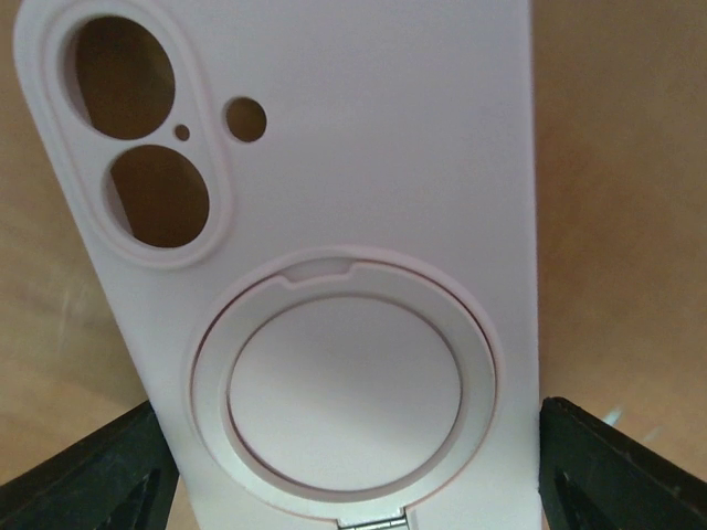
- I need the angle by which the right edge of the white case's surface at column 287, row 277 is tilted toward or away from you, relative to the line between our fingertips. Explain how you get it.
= Normal (right, down, forward): (0.04, 0.30, -0.95)
Line between the fingertips: (1.00, -0.01, -0.01)
Result: 2 deg away from me
